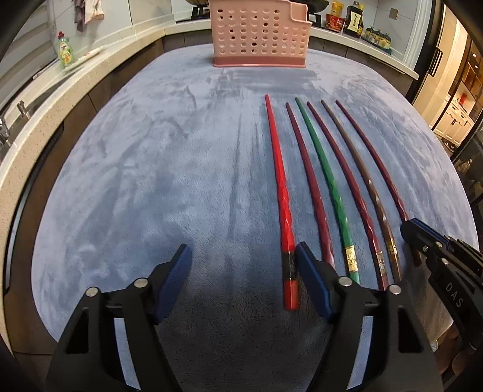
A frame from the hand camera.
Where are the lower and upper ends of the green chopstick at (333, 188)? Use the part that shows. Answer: (354, 284) and (295, 97)
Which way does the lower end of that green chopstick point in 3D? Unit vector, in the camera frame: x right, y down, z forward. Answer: [0.02, 0.85, -0.52]
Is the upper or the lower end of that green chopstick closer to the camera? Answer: Lower
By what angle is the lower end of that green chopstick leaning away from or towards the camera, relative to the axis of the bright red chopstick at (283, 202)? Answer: 0 degrees
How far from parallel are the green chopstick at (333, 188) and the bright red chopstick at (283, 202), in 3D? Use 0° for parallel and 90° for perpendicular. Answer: 2 degrees
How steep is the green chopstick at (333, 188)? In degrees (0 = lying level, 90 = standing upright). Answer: 1 degree
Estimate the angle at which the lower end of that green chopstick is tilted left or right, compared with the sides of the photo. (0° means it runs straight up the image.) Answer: Right by 17 degrees
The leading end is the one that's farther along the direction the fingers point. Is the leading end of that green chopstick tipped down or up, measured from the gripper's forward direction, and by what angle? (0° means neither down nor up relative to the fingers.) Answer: Up by 43 degrees
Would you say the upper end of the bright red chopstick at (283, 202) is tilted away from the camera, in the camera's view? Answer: Yep
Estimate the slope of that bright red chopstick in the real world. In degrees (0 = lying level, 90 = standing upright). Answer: 0 degrees
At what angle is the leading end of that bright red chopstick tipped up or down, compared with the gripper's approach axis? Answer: Up by 44 degrees
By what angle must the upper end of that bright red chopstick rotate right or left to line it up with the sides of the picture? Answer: Turn it right by 6 degrees
